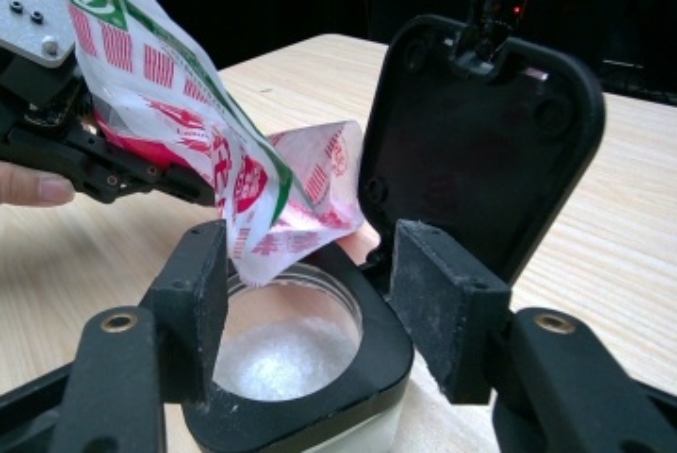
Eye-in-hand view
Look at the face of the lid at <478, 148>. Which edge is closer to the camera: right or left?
Right
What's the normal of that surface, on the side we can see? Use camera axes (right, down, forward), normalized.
(-0.87, 0.16, -0.47)
